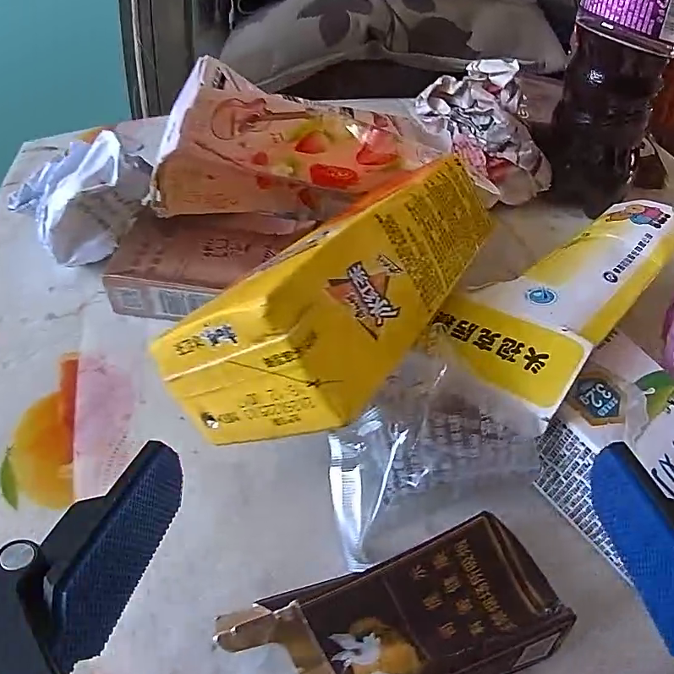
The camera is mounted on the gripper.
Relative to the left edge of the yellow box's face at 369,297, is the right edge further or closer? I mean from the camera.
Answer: further
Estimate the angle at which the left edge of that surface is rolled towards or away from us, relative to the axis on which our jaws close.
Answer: towards us by 45°
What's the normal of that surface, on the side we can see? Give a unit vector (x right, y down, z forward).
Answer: x=0.65, y=-0.25, z=-0.72
